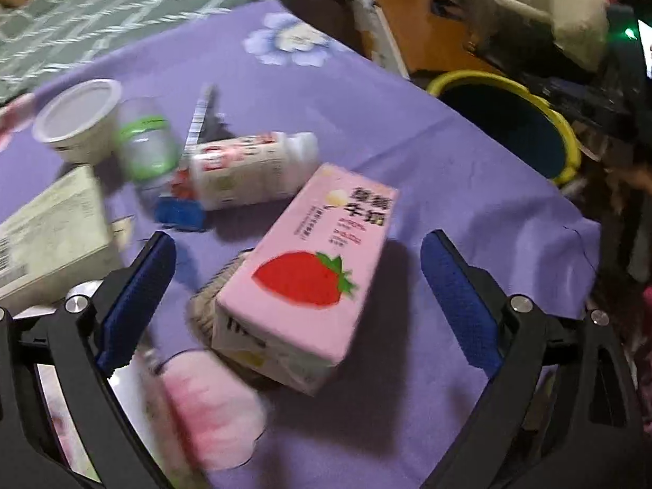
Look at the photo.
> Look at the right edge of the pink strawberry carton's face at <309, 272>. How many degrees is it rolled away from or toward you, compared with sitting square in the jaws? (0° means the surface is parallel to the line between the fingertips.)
Away by 6 degrees
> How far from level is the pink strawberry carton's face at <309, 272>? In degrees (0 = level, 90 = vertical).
14 degrees
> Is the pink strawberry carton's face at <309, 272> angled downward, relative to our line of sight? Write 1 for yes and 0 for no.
0
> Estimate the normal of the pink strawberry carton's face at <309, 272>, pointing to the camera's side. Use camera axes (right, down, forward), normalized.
[0.19, -0.61, -0.77]
